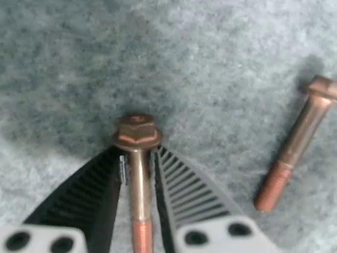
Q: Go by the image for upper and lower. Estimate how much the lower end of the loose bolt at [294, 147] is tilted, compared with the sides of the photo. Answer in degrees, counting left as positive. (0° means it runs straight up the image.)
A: 28
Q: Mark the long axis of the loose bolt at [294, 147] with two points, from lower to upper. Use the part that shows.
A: [260, 211] and [330, 78]
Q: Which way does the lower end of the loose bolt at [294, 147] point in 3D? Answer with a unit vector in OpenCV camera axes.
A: (-0.38, 0.90, 0.21)
